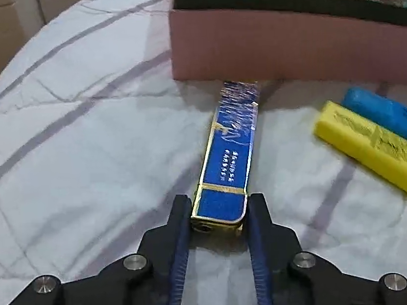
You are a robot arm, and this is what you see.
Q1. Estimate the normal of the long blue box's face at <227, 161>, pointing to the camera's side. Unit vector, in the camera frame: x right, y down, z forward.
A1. (0.05, -0.61, -0.79)

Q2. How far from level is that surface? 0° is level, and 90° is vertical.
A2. 3 deg.

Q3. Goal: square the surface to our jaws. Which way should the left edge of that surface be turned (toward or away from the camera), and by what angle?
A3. Turn it away from the camera by 4 deg.

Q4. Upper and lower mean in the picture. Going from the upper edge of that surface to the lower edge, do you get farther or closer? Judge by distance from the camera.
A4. Closer.

